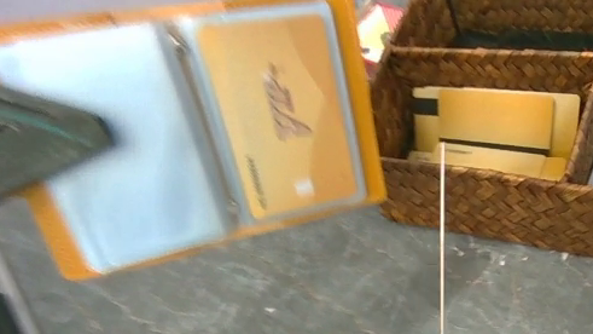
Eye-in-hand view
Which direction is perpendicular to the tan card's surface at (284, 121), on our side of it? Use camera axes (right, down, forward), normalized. (0.22, 0.15, -0.96)
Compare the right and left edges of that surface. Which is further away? the right edge
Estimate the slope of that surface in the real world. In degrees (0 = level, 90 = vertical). 64°
